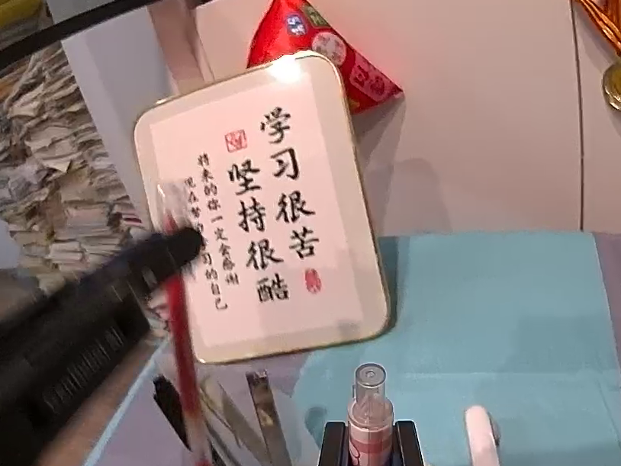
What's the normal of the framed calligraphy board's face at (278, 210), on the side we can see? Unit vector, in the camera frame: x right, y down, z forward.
x=-0.21, y=0.12, z=-0.97
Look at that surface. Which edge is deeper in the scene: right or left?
left
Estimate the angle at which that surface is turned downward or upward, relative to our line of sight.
down by 4°
